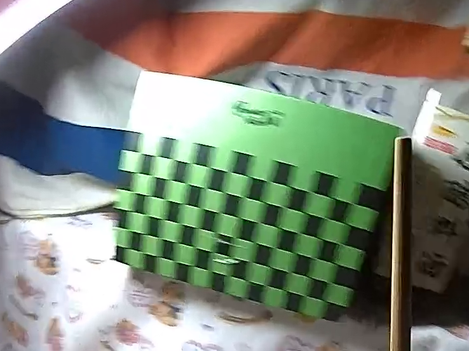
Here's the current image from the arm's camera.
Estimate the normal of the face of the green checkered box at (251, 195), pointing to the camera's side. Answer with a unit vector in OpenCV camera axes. x=-0.29, y=0.09, z=-0.95
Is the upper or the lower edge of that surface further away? The lower edge
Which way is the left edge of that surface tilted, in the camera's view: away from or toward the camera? Away from the camera
